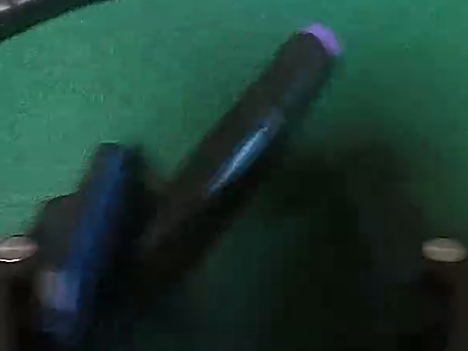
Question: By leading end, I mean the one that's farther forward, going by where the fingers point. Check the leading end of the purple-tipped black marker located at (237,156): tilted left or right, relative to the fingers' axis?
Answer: right

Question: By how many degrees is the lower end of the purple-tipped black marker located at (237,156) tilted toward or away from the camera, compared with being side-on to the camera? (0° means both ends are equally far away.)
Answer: toward the camera by 15°

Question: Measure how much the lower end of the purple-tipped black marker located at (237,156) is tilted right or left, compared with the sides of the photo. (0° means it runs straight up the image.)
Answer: left by 35°

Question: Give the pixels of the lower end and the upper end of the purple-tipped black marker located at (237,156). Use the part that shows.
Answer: (143,281) and (325,26)

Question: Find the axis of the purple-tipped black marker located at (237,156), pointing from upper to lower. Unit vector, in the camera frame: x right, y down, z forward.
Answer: x=-0.56, y=0.80, z=-0.20

